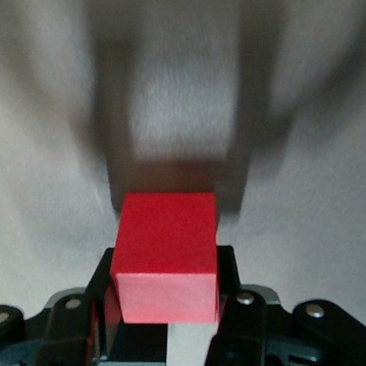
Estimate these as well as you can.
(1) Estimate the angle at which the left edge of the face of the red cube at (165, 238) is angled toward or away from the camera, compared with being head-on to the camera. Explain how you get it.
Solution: Normal (right, down, forward): [-0.03, -0.69, -0.72]
Result: away by 5°
